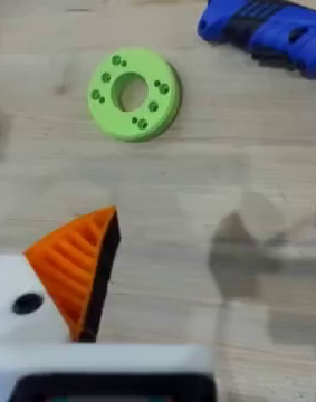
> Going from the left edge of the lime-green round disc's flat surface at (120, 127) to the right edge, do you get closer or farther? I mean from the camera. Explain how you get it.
Normal (right, down, forward): [-0.34, -0.06, -0.94]
Result: Closer
